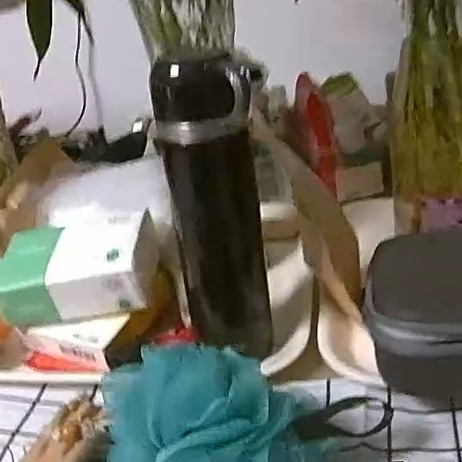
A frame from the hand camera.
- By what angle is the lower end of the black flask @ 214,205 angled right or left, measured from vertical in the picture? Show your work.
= Ends: lower 240,363; upper 186,49
Result: 10° right
